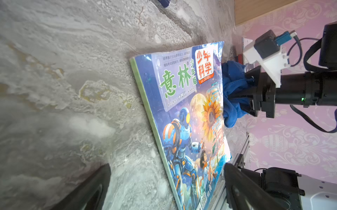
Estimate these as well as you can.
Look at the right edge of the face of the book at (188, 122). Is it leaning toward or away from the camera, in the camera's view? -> Away from the camera.
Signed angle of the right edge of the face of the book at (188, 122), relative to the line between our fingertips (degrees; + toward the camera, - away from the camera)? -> -46
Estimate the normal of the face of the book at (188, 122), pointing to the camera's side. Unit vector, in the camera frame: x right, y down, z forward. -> (0.72, 0.02, -0.69)
